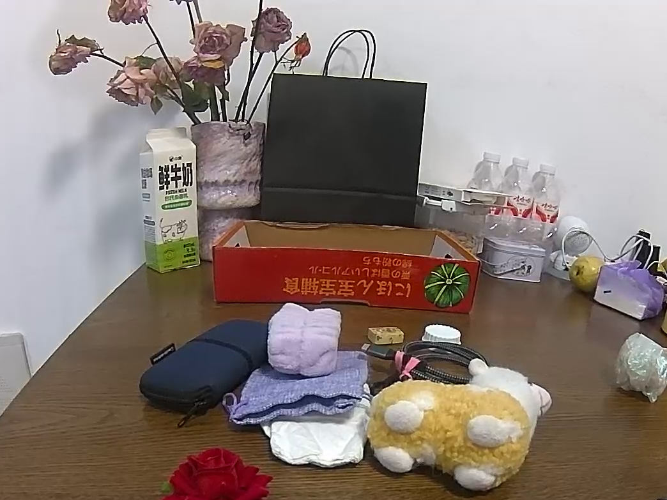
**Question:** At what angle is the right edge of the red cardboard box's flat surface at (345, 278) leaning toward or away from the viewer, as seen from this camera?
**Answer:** 3° away

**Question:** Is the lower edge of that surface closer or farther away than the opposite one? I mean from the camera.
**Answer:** farther away

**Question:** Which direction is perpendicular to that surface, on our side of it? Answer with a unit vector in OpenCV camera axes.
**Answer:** (0.02, 0.24, -0.97)

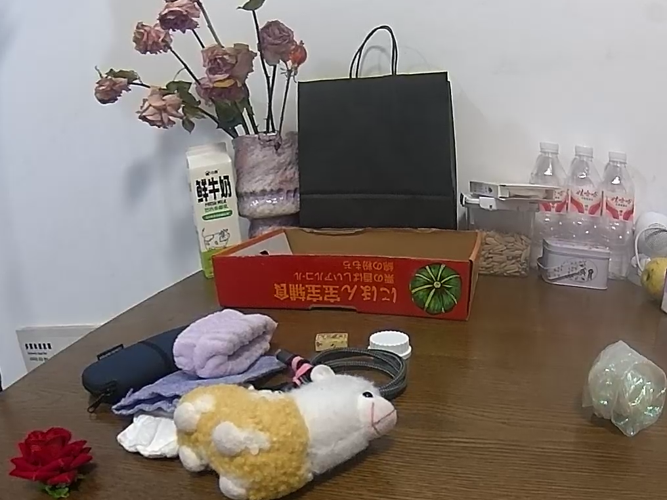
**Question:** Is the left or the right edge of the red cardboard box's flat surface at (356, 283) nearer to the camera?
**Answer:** right

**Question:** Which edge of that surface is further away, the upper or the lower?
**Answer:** lower

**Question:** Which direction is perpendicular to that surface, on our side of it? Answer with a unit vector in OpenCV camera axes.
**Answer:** (-0.32, 0.24, -0.92)

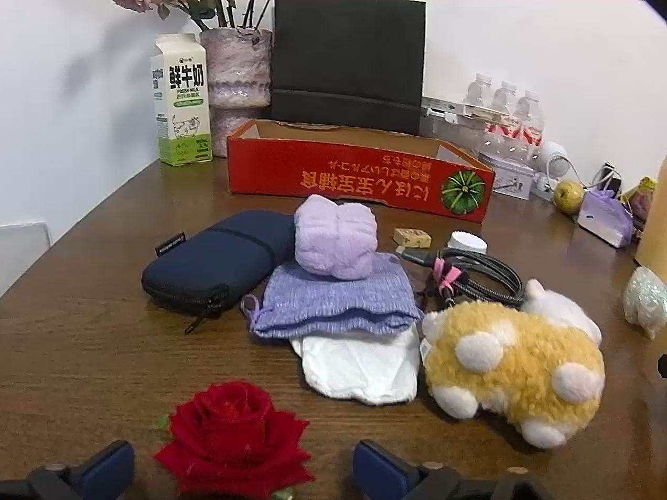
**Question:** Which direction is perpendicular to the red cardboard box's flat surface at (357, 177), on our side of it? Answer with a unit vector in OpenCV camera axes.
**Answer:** (0.03, 0.45, -0.89)

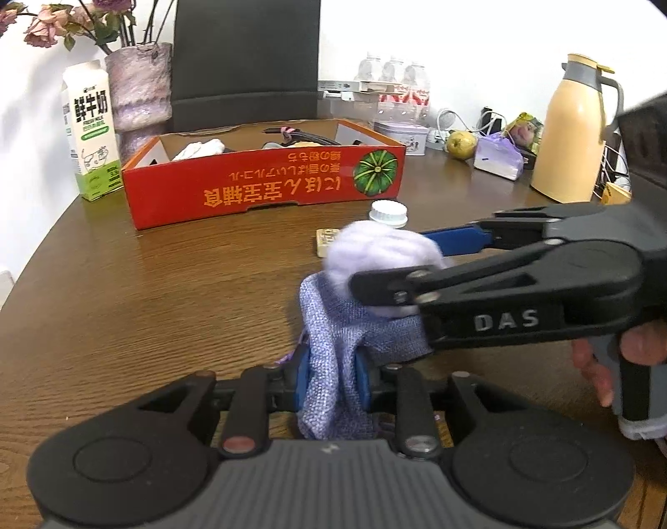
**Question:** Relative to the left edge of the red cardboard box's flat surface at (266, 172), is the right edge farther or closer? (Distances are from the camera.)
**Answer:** farther

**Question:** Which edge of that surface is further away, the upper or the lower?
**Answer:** lower

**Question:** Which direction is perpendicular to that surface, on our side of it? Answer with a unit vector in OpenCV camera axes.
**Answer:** (0.33, 0.57, -0.75)

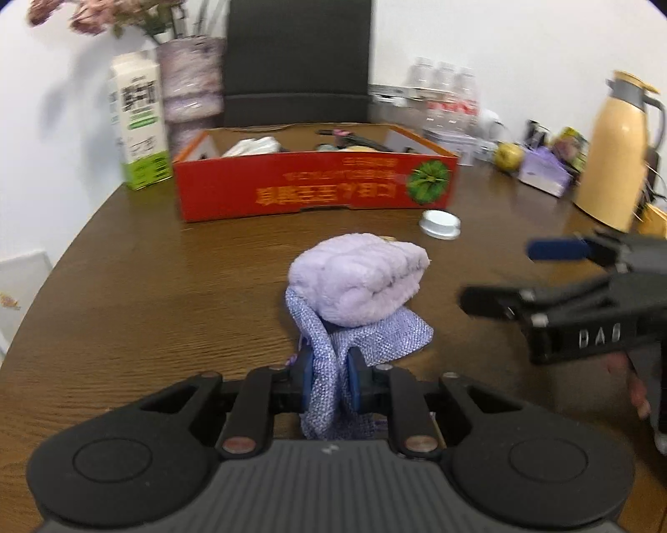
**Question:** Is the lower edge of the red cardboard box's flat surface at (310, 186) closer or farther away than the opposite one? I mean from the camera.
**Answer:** farther away

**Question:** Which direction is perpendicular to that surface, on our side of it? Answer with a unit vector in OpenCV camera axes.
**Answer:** (0.21, 0.59, -0.78)

